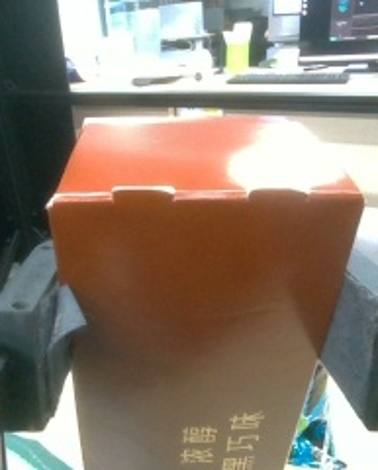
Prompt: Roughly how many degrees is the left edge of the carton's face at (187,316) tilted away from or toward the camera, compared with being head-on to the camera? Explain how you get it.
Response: Normal (right, down, forward): [0.11, 0.48, -0.87]
Result: toward the camera by 7°

